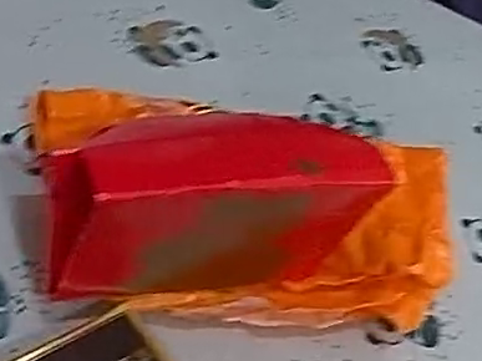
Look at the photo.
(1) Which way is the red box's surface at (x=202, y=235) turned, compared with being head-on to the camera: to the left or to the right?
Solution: Right.
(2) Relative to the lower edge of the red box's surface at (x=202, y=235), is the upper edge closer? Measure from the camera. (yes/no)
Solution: Yes.
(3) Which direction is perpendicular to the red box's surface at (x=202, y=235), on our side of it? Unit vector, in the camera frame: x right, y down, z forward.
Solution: x=0.32, y=0.77, z=-0.55
